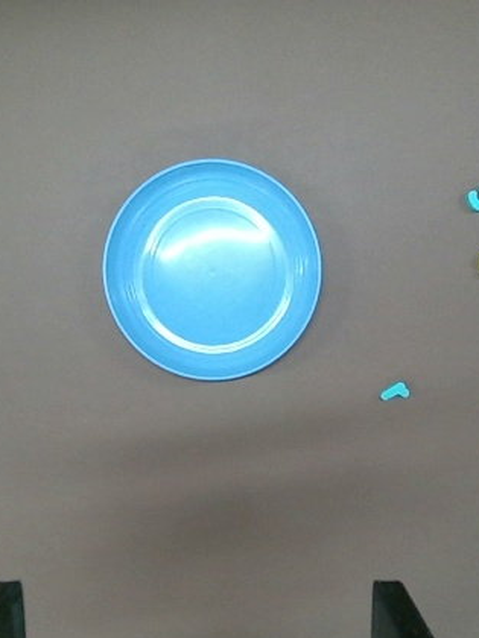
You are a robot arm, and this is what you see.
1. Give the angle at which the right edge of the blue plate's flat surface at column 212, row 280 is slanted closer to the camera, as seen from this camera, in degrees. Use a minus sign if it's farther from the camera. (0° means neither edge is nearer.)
3
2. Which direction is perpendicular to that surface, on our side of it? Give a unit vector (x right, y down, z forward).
[0.00, 0.03, -1.00]
